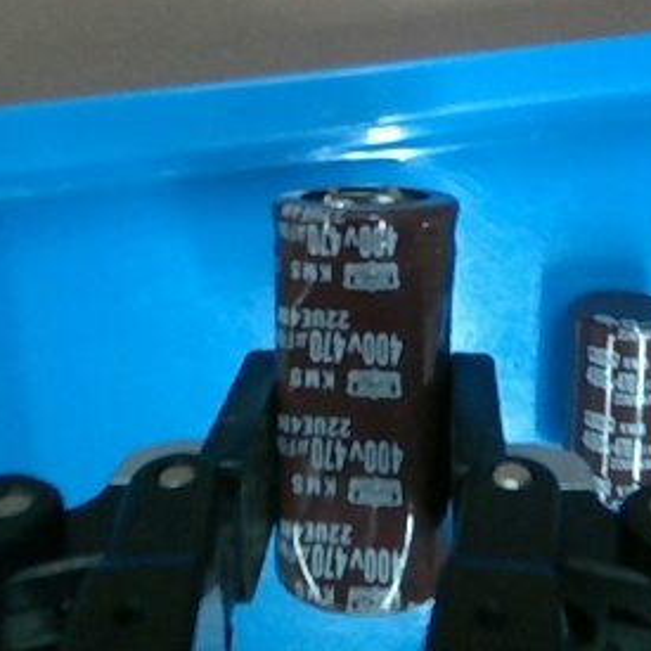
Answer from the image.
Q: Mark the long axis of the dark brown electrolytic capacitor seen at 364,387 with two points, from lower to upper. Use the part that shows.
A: 354,614 and 372,187
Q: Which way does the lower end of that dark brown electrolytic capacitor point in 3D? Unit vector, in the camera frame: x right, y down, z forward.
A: x=-0.03, y=0.97, z=0.26
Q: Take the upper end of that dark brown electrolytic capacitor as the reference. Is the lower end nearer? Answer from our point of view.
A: nope
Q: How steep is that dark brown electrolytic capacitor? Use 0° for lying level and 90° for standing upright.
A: 4 deg
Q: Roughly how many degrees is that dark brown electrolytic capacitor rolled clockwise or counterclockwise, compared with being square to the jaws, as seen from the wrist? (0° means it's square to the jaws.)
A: 4 deg clockwise
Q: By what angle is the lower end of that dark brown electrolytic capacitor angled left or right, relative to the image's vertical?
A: 2 deg left
